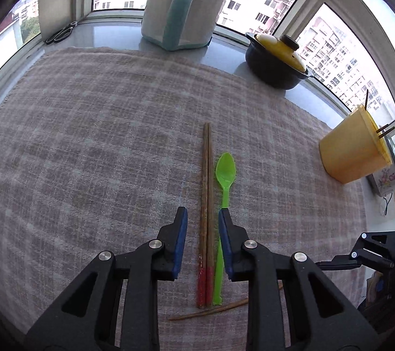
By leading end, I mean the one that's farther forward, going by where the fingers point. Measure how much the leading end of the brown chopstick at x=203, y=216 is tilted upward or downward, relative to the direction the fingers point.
up by 51°
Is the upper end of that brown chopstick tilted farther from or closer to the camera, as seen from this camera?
farther
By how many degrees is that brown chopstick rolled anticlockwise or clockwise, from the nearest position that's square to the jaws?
clockwise by 2°
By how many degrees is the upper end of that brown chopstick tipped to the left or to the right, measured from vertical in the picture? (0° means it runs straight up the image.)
right by 2°
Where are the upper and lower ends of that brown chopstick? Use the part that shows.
x=205, y=122 and x=200, y=307
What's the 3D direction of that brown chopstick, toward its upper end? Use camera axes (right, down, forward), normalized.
(0.04, -0.92, 0.38)
